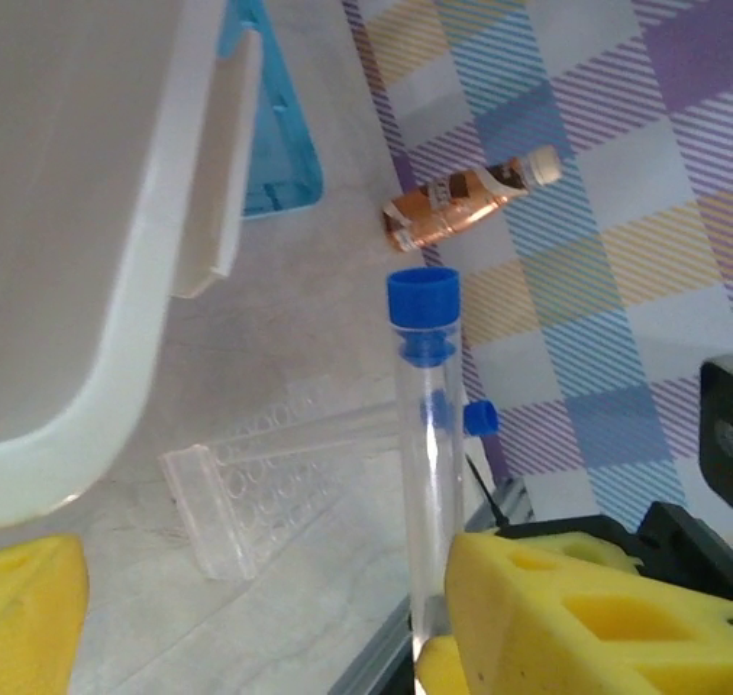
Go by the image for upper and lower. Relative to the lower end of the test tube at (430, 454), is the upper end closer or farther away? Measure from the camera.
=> closer
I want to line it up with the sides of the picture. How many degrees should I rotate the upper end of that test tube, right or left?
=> 0°
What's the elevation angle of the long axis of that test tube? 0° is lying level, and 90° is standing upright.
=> 22°
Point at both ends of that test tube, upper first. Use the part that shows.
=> (430, 268) and (428, 661)
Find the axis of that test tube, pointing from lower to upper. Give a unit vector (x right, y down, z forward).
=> [-0.04, -0.92, -0.39]
